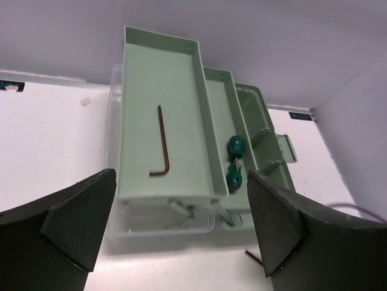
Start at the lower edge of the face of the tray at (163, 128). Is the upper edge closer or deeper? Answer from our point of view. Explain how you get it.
Normal (right, down, forward): (0.33, -0.51, -0.80)
Result: deeper
